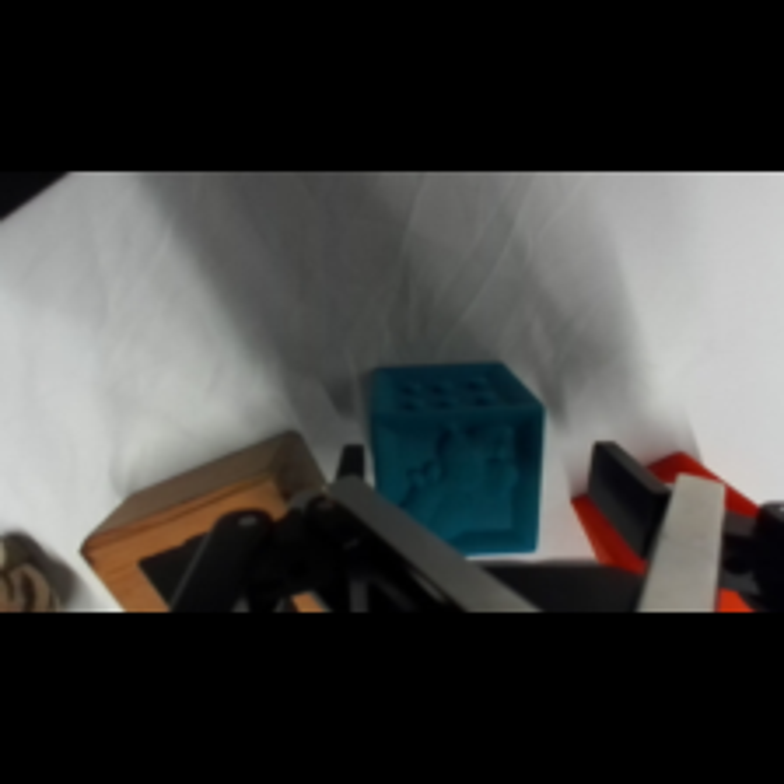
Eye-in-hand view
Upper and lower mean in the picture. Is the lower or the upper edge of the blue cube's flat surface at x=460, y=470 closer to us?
the upper edge
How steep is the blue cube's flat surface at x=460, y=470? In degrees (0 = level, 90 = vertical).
1°
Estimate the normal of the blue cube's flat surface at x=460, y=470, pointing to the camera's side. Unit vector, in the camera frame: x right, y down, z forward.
x=0.00, y=0.28, z=-0.96
